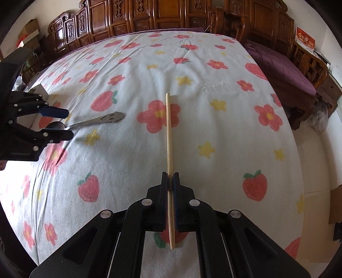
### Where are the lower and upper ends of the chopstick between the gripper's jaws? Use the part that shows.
<172, 249> and <168, 92>

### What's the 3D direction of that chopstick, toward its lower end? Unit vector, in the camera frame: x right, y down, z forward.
(0.03, 0.86, -0.51)

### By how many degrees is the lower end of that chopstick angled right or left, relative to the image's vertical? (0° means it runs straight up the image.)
1 degree right

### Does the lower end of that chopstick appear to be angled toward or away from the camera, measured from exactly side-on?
Toward

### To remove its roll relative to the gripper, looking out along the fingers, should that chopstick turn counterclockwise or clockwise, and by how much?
Turn it 2 degrees clockwise

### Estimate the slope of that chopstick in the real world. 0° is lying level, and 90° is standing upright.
0 degrees

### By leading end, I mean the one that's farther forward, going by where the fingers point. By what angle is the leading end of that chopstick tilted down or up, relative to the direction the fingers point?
47 degrees up

